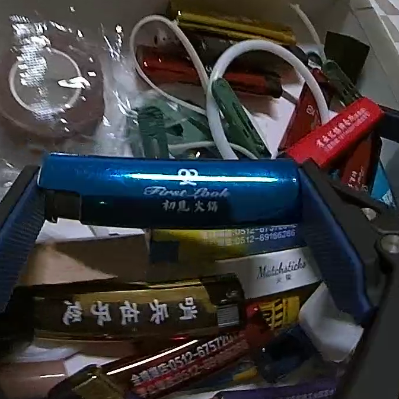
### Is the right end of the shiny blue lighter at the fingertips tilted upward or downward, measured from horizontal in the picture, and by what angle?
downward by 2 deg

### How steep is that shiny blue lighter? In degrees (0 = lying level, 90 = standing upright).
17 deg

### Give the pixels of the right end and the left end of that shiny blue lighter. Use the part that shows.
(300, 193) and (38, 185)

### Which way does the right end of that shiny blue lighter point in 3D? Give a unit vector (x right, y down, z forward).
[1.00, 0.02, 0.09]

